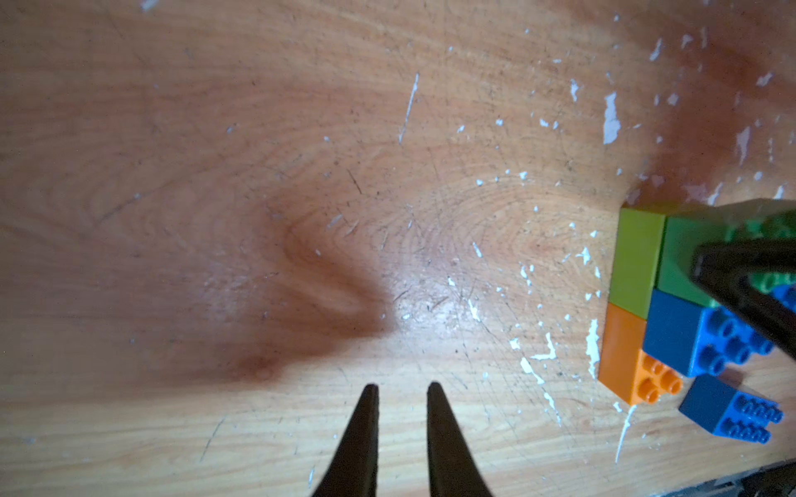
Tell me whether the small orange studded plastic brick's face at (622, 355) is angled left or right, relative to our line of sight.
Left

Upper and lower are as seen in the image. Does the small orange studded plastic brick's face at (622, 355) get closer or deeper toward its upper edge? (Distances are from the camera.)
Closer

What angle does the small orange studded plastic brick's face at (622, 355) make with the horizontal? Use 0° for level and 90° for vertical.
86 degrees

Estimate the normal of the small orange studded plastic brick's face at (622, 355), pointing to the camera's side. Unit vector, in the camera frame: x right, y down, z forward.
(-0.98, 0.11, -0.18)

